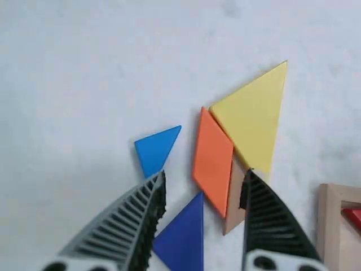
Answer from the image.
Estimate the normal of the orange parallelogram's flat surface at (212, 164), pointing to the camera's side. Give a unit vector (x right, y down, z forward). [0.03, -0.19, -0.98]
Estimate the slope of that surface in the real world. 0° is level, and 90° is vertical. 1°
